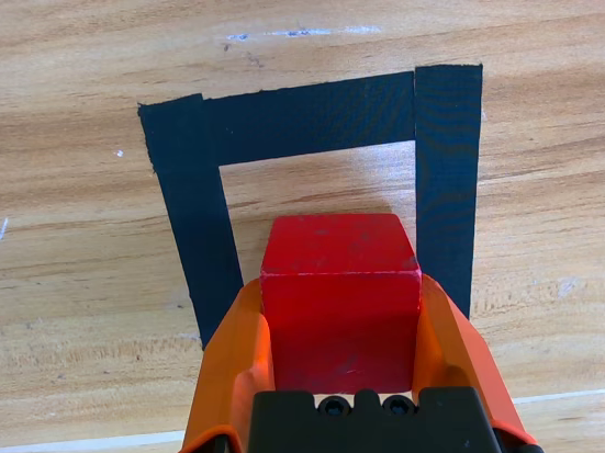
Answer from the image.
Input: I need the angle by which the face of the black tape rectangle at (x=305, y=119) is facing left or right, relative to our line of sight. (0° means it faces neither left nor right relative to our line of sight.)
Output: 0 degrees
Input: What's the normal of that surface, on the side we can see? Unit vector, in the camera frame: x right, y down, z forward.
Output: [0.00, 0.34, -0.94]
